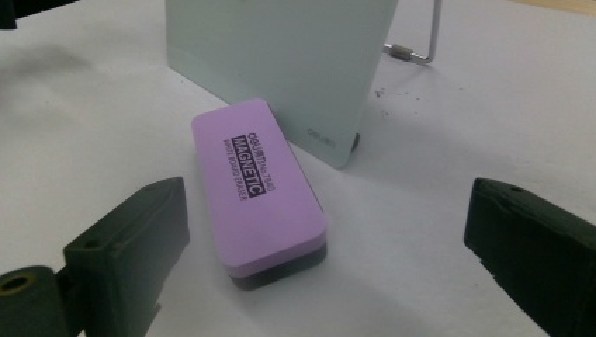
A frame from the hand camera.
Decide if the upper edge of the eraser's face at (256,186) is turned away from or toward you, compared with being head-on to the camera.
away from me
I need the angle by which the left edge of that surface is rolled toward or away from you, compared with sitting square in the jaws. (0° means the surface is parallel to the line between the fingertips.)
away from me by 6°
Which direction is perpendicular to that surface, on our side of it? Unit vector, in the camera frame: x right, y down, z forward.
[-0.09, -0.64, -0.77]
